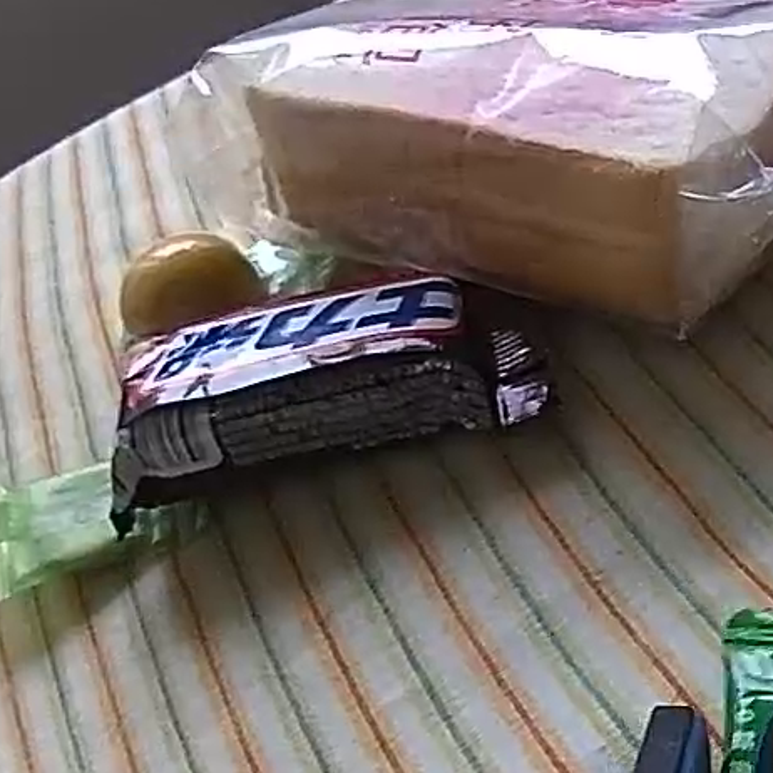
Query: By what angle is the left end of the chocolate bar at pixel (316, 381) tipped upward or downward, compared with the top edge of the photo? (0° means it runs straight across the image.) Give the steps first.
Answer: Ends: left (94, 437); right (542, 333)
Result: downward by 13°
